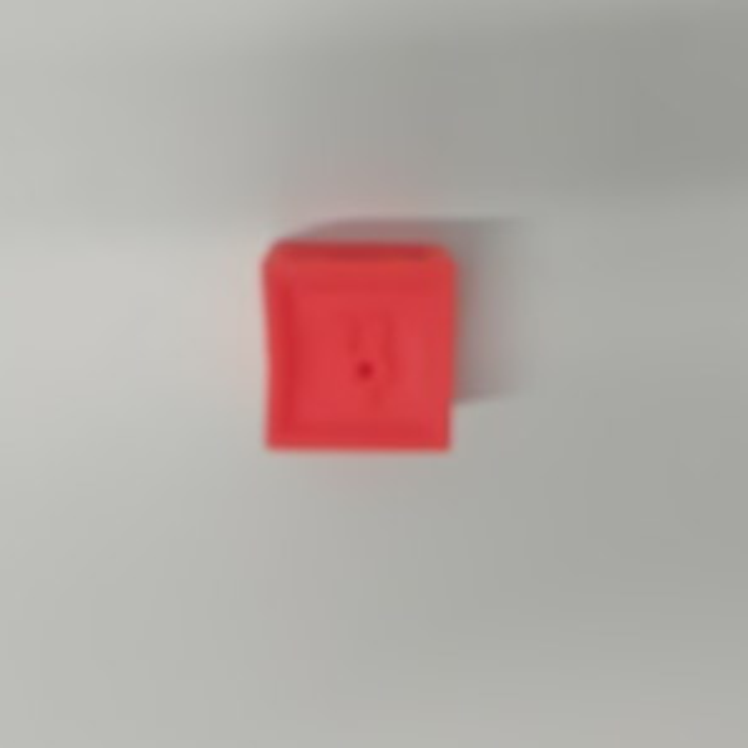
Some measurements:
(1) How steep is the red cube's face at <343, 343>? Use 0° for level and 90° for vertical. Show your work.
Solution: Normal (right, down, forward): x=0.07, y=0.17, z=-0.98
Up: x=0.00, y=0.19, z=-0.98
Result: 4°
